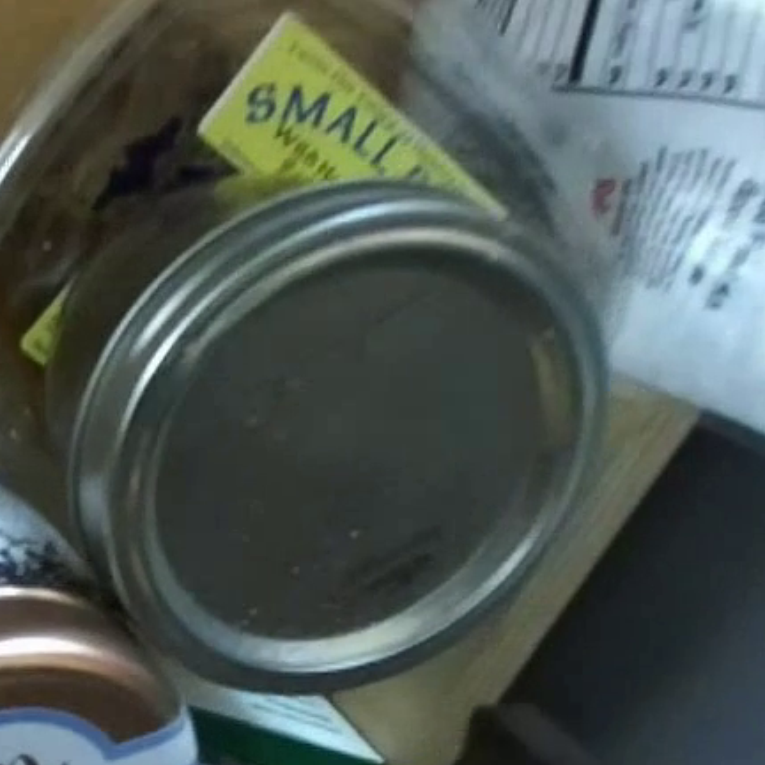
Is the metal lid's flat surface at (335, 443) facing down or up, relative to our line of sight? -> Down.
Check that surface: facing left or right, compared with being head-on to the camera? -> Right.
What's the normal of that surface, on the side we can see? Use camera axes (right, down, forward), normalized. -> [0.46, 0.34, -0.82]
